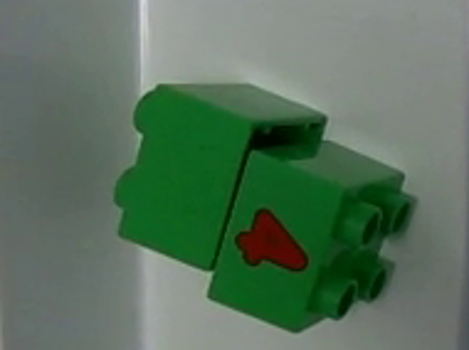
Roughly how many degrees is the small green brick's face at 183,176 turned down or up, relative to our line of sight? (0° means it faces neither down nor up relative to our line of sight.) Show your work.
Normal (right, down, forward): (-0.51, 0.09, -0.85)
Result: down by 6°

